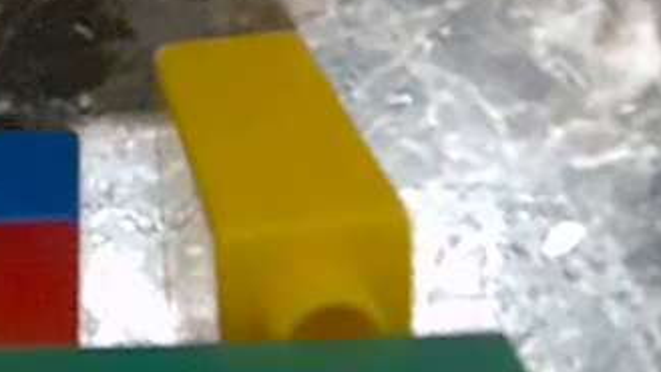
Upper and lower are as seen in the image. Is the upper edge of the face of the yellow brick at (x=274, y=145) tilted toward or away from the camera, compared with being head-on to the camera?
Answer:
away from the camera
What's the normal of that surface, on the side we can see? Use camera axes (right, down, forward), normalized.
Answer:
[0.05, -0.86, -0.50]
